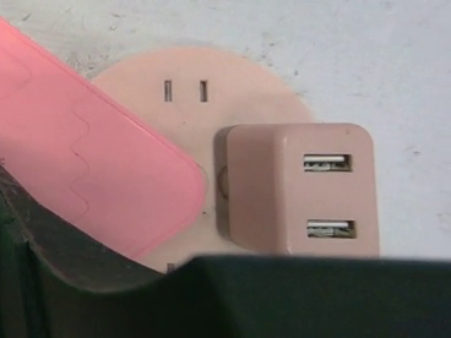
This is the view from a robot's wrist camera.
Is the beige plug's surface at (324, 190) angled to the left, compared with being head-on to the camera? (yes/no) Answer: no
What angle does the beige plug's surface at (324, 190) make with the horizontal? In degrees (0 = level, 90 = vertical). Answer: 3°
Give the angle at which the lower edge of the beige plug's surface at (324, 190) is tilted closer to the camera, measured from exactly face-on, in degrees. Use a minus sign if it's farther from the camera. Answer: -3
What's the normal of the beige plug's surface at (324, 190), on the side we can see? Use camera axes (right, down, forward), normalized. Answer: x=0.36, y=0.02, z=-0.93
